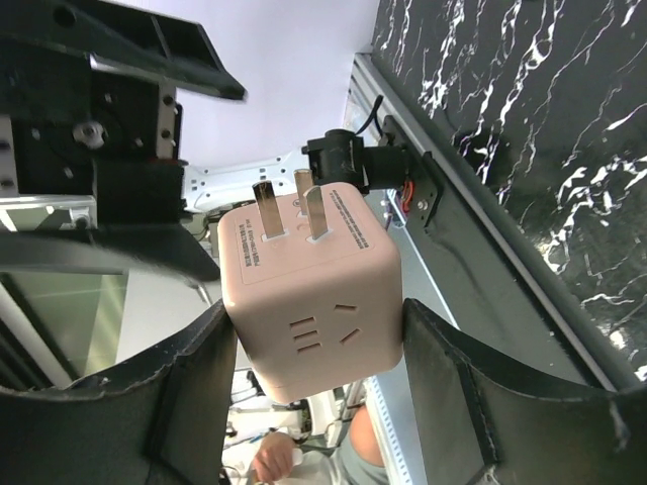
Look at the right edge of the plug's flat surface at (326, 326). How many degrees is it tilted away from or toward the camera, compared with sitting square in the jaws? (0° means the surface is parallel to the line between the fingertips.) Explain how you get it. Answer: Normal (right, down, forward): (0.20, 0.57, -0.80)
Line between the fingertips: (1.00, -0.01, -0.01)
Result: 12° away
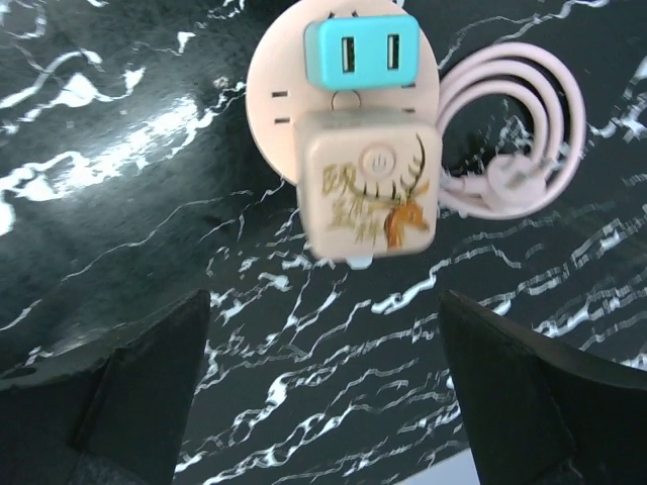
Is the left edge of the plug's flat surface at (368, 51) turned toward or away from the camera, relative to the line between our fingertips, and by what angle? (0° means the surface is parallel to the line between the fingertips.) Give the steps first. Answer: Normal (right, down, forward): (0.15, 0.38, -0.91)
Line between the fingertips: (1.00, -0.01, -0.01)
Result: 9° toward
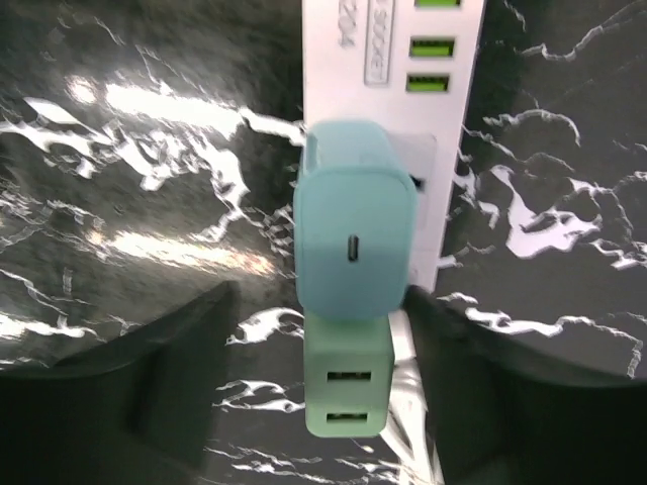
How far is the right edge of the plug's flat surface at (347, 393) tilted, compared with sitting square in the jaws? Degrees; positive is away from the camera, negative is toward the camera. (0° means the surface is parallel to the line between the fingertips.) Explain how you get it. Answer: Normal (right, down, forward): (-0.06, 0.45, -0.89)
Line between the fingertips: (1.00, 0.01, 0.00)
Result: -3
